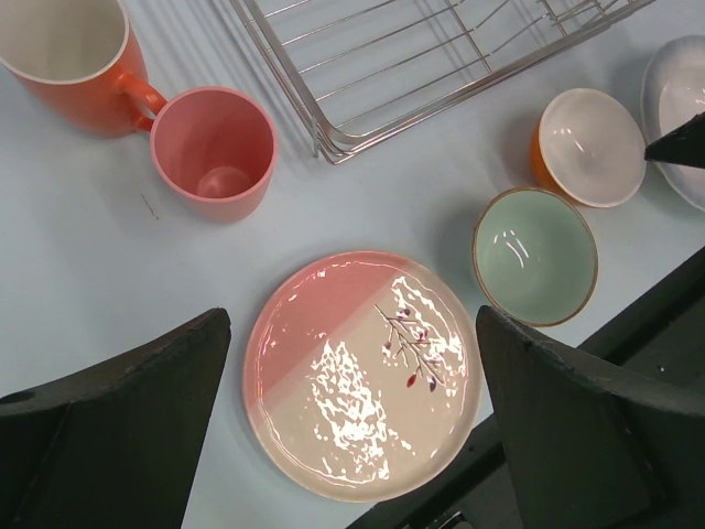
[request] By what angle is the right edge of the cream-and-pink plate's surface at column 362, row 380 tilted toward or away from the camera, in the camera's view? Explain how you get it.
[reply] Normal (right, down, forward): x=0.21, y=-0.15, z=-0.96
Result: Away from the camera by 14°
